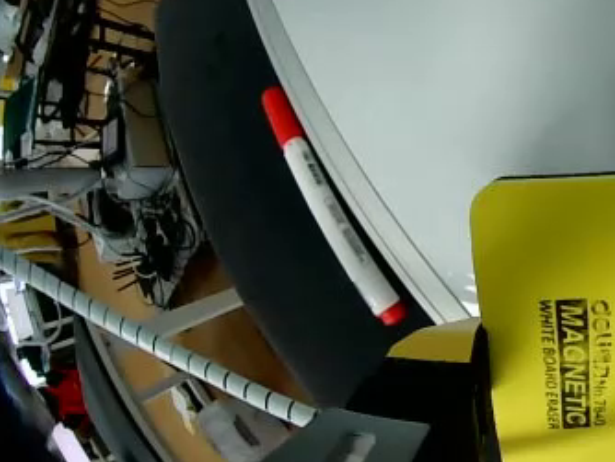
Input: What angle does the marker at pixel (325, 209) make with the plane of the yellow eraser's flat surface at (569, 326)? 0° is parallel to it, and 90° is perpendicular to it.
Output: 1 degree
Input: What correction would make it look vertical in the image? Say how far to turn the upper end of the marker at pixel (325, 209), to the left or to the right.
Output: turn it to the right by 28 degrees
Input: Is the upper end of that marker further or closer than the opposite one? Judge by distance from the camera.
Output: further
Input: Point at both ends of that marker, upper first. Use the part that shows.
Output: (270, 87) and (397, 322)
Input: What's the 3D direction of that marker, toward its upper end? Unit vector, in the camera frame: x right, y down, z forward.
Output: [-0.48, -0.84, 0.24]
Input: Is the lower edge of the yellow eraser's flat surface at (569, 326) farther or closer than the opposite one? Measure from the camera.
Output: farther
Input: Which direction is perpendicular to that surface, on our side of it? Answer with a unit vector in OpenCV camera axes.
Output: [-0.63, 0.15, -0.76]
